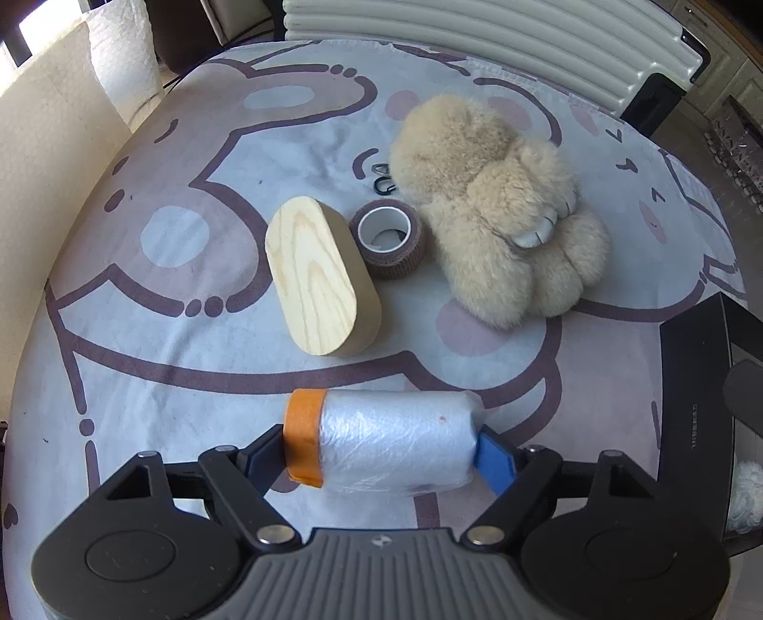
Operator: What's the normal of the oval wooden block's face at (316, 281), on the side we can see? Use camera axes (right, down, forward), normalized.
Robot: [-0.48, -0.12, -0.87]
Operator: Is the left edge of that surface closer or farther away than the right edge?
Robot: Farther away
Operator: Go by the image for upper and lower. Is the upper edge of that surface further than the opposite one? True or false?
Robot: True
